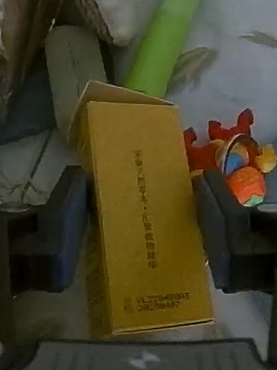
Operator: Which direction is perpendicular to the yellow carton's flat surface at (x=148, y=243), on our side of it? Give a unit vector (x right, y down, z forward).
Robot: [0.33, -0.37, -0.87]
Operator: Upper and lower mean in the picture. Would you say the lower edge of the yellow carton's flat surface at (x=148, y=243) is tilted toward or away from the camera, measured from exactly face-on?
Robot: toward
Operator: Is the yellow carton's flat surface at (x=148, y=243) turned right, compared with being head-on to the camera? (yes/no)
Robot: yes
